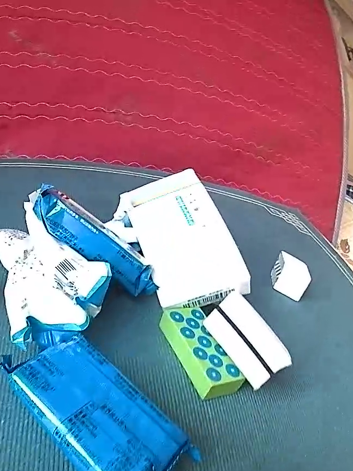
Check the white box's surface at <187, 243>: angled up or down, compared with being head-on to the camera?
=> up
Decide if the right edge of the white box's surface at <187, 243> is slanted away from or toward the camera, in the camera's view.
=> toward
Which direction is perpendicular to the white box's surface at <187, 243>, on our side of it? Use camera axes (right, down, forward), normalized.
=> (-0.17, -0.50, -0.85)
